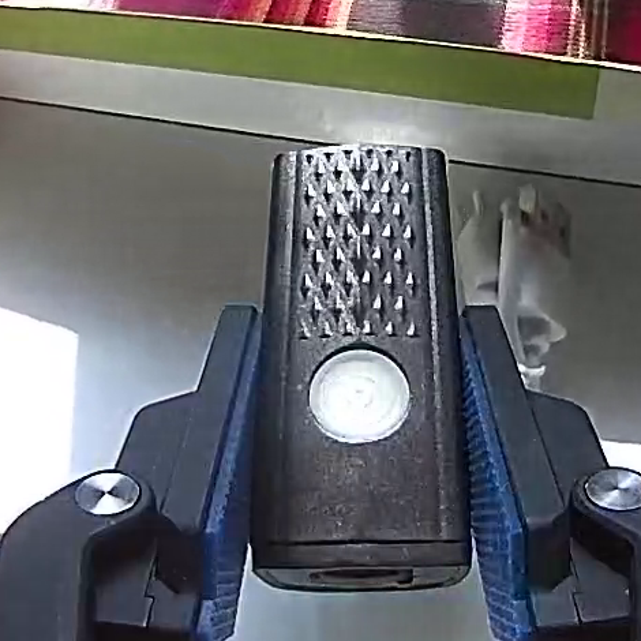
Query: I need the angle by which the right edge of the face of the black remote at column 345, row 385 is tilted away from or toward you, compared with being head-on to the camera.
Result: 6 deg toward me
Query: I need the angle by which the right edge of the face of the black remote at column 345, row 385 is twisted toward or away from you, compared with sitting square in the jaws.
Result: 6 deg toward me
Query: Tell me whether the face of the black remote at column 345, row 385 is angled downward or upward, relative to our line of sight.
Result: upward
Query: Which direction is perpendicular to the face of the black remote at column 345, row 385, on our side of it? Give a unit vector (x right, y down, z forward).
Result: (-0.12, -0.36, -0.92)
